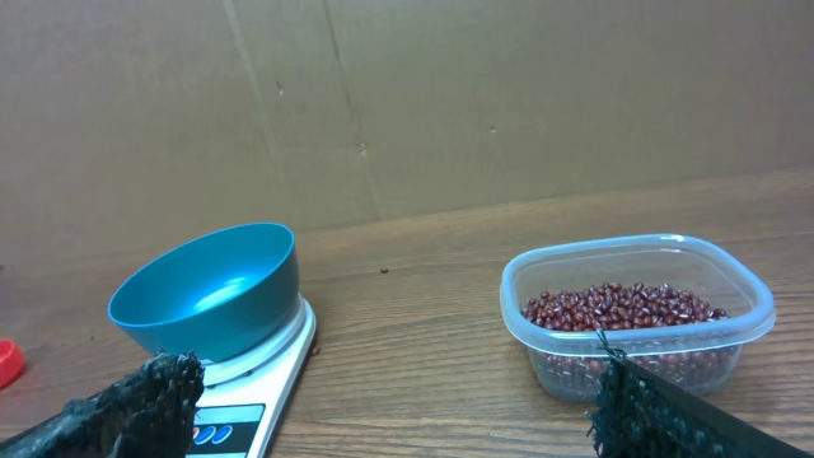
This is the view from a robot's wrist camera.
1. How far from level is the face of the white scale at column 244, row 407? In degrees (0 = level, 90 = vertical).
6°.
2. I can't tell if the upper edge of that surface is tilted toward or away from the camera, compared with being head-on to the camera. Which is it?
Away.
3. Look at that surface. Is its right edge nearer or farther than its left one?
Nearer.
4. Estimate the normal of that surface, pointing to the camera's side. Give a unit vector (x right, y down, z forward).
x=-0.19, y=-0.84, z=-0.51
